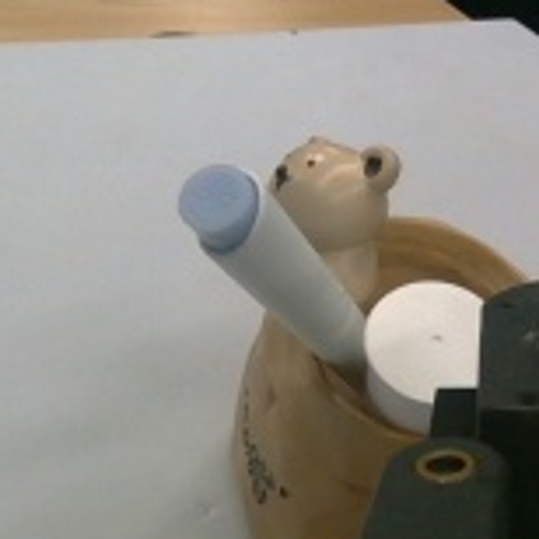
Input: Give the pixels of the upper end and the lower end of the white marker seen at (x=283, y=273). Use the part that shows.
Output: (x=193, y=173) and (x=366, y=365)
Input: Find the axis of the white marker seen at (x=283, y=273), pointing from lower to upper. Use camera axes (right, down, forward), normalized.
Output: x=-0.38, y=-0.43, z=-0.82
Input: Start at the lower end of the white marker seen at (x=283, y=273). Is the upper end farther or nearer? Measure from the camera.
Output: Nearer
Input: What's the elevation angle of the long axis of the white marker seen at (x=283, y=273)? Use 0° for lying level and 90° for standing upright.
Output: 53 degrees
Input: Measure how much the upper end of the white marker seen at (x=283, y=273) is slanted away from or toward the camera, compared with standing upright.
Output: 28 degrees toward
